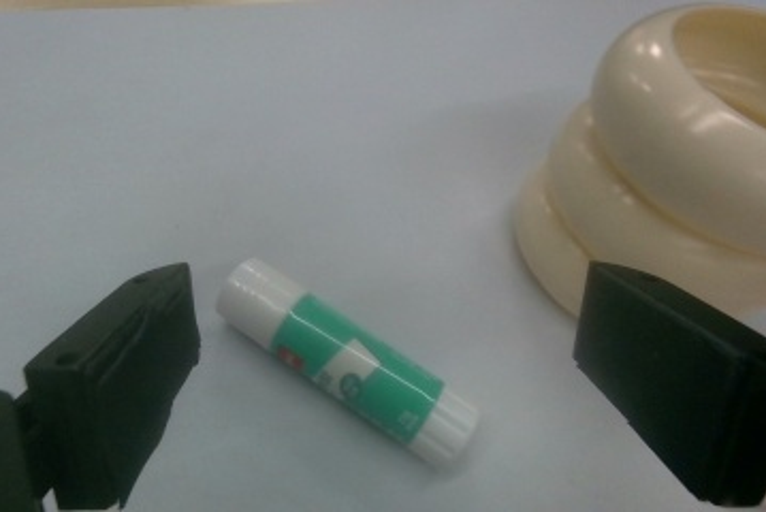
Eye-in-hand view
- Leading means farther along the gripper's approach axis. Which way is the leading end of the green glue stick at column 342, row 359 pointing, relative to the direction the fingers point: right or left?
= Left.
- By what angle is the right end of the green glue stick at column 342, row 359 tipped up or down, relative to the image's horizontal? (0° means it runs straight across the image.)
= Down by 35 degrees.
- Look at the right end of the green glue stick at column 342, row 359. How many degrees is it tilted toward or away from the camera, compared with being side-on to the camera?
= Toward the camera by 4 degrees.
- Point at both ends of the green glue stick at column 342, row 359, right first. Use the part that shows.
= column 465, row 446 and column 228, row 278
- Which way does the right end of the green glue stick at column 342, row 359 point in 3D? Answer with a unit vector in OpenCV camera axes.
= [0.83, 0.54, -0.12]
